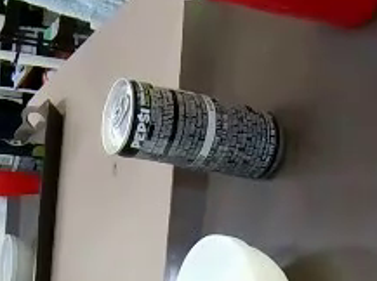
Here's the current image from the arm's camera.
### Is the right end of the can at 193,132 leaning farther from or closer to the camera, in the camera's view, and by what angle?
27° farther

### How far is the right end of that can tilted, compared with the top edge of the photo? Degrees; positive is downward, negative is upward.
13

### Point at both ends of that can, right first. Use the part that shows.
282,154 and 103,114

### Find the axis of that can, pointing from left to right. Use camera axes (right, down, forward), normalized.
(0.88, 0.19, 0.44)

